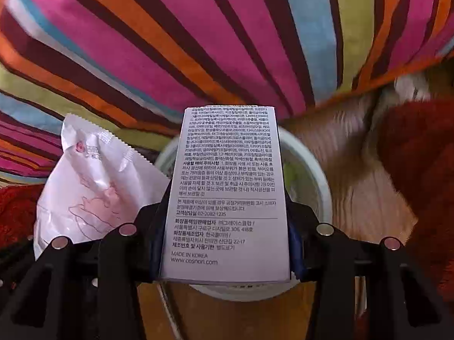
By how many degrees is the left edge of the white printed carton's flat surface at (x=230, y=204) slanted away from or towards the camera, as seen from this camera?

away by 1°

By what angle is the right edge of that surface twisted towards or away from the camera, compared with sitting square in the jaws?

towards by 2°

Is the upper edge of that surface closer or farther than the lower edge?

farther

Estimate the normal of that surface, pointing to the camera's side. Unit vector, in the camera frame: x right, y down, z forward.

(-0.04, -0.44, -0.90)

